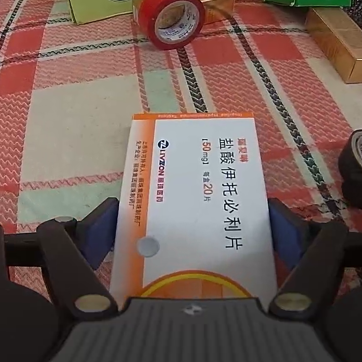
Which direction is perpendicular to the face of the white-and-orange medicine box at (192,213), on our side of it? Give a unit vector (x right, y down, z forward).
(-0.03, -0.52, -0.85)
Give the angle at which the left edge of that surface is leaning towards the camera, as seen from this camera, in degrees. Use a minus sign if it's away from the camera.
0
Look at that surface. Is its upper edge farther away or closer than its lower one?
Farther away.
